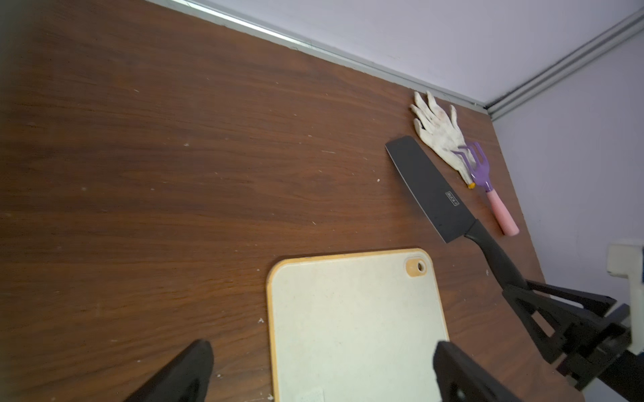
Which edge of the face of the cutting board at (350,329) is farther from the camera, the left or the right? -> The right edge.
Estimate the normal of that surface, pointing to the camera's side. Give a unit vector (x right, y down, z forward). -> [0.43, -0.32, -0.84]
